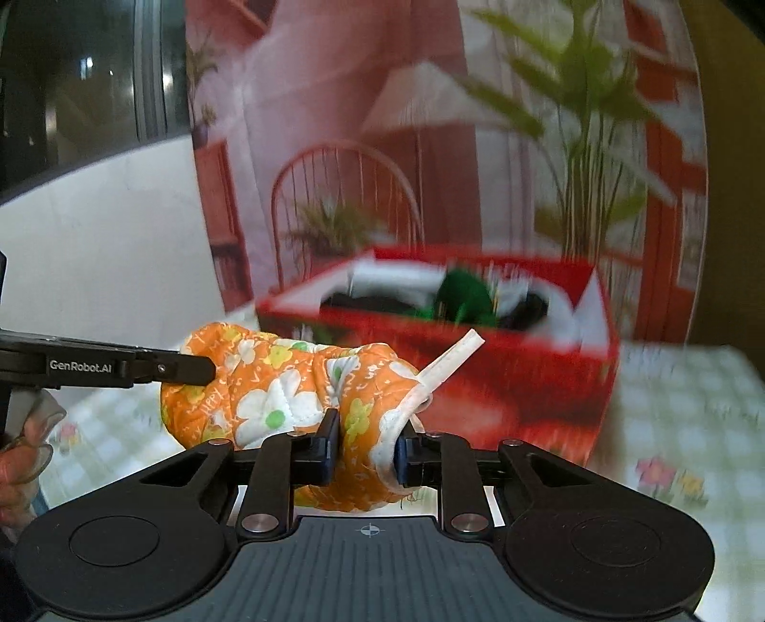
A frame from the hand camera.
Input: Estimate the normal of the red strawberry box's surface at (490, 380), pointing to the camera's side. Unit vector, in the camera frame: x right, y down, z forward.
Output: [-0.49, 0.38, -0.78]
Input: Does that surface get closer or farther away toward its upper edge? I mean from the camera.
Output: Closer.
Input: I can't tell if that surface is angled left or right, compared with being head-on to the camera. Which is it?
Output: Left.
